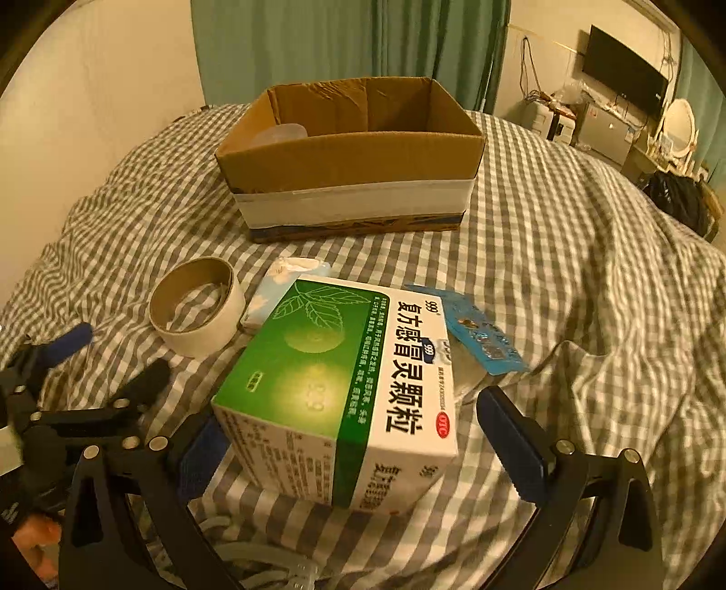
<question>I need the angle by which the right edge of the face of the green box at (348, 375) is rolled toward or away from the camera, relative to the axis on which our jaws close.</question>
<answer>Away by 3 degrees.</answer>
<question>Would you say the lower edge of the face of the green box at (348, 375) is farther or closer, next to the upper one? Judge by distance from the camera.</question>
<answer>Closer.</answer>
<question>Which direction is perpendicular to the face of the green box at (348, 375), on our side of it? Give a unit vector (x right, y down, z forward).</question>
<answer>x=0.05, y=-0.82, z=-0.58</answer>
